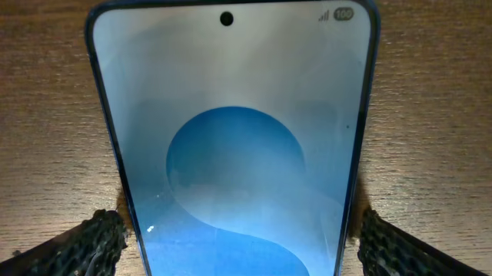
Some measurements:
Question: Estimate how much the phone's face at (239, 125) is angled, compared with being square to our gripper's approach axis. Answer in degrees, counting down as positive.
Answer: -3

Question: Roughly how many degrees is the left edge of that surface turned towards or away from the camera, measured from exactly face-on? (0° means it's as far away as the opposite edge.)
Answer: 2 degrees away.

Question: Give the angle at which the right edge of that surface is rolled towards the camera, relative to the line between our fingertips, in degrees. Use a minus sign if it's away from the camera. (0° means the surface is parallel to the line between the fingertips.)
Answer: 0

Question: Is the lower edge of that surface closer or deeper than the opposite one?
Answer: Deeper.

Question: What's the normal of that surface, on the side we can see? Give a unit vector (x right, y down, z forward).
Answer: x=-0.01, y=0.39, z=-0.92

